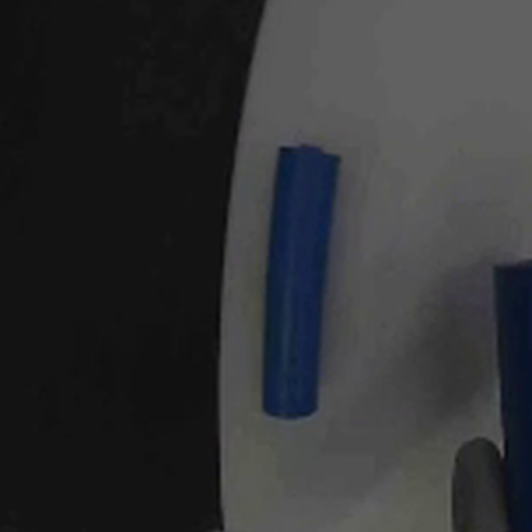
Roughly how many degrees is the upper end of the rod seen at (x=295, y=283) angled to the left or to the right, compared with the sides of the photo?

to the right by 3°

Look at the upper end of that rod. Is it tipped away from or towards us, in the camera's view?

towards us

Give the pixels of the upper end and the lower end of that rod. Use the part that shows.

(x=307, y=145) and (x=292, y=418)

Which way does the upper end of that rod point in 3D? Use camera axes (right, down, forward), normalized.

x=0.03, y=-0.99, z=-0.11

